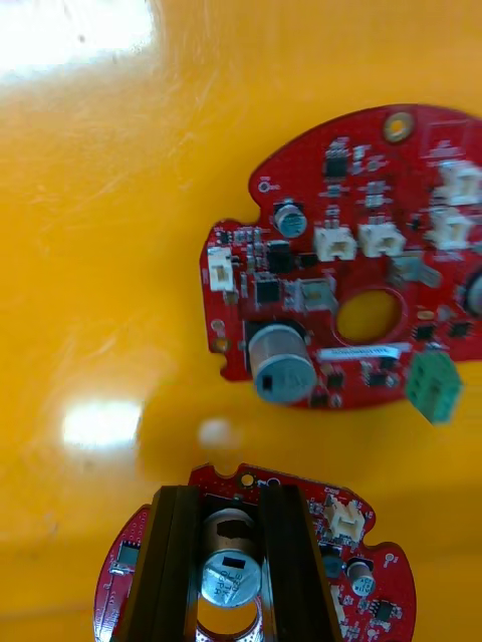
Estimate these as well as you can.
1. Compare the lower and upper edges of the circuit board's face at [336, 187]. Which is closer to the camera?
upper
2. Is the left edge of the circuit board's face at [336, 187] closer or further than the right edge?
closer
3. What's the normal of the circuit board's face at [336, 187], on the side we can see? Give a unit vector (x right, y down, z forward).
(0.07, 0.55, -0.83)
